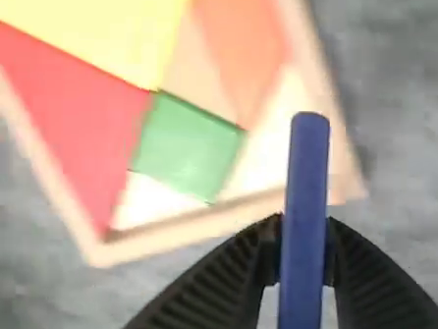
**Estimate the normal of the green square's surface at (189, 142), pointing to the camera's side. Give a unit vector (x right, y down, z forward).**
[-0.18, 0.51, -0.84]

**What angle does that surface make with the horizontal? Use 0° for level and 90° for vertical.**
10 deg

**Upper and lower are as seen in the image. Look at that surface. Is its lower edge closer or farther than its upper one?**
farther

